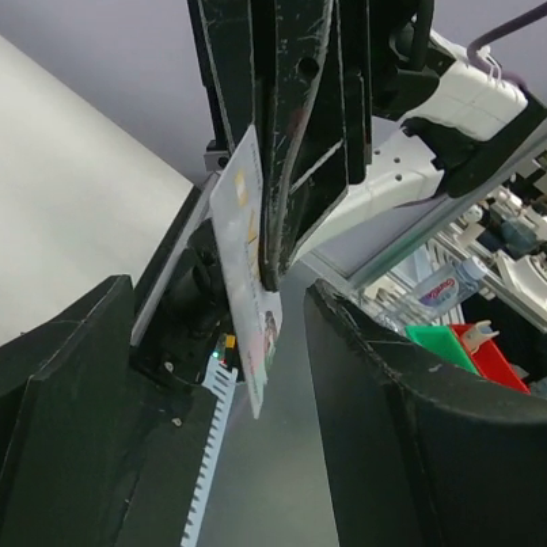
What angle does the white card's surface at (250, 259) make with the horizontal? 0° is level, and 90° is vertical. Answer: 44 degrees
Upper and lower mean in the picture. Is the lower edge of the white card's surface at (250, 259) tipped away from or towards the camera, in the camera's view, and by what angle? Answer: 0 degrees
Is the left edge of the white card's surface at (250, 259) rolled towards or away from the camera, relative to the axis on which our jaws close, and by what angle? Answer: 72 degrees towards
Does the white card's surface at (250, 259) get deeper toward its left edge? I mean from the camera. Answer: No
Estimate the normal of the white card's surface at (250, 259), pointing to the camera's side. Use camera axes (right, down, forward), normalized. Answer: x=0.97, y=0.01, z=-0.23
